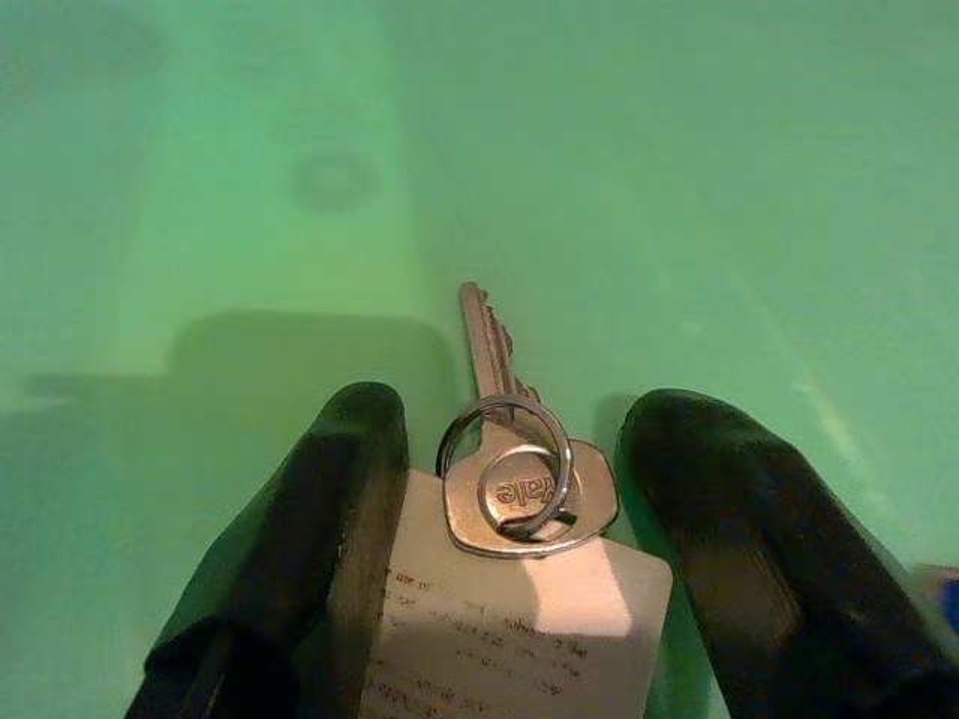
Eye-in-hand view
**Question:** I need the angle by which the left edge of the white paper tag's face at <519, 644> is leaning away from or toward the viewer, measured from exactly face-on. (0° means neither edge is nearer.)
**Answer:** toward the viewer by 4 degrees

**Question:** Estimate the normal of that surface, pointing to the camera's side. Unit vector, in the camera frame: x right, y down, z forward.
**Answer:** x=0.02, y=-0.41, z=-0.91

